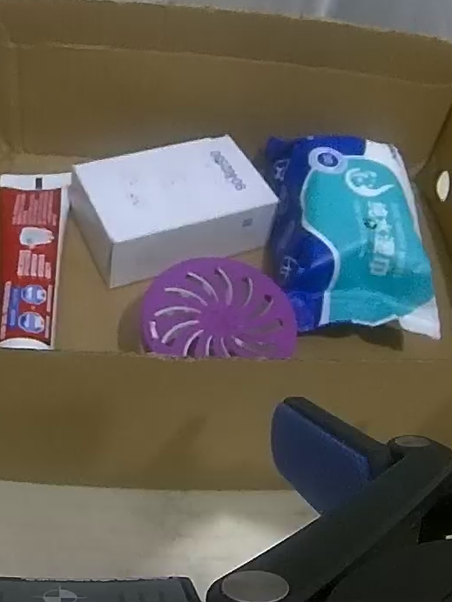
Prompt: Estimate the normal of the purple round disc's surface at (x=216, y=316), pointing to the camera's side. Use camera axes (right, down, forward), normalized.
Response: [0.22, -0.56, -0.80]

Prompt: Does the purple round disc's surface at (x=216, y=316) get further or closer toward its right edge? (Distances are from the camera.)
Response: further

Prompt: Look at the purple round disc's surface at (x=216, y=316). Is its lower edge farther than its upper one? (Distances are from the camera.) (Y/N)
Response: N

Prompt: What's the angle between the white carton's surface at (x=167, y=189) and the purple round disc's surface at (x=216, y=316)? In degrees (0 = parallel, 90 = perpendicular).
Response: 2°

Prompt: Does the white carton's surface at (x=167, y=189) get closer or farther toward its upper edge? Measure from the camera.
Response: farther

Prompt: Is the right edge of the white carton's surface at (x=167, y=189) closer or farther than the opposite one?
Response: farther

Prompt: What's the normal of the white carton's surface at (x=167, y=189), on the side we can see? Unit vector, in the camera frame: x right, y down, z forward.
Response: [0.23, -0.59, -0.78]

